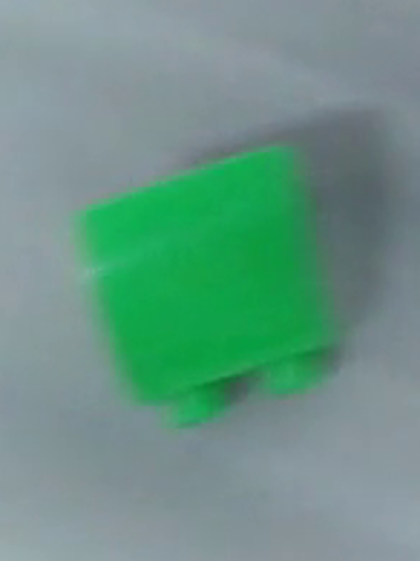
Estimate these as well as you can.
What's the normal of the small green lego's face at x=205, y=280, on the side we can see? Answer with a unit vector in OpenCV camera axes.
x=-0.11, y=0.22, z=-0.97
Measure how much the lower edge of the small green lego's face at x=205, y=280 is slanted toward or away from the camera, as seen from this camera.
Away by 13°.
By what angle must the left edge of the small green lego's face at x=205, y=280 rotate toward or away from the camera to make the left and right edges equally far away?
Turn it toward the camera by 7°.
